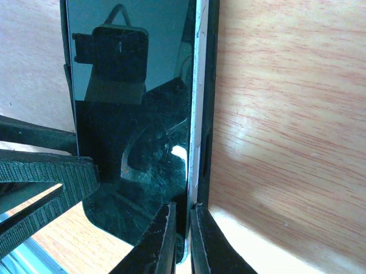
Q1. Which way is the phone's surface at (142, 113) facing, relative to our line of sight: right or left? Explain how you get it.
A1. Normal (right, down, forward): [-0.46, 0.20, -0.86]
Result: left

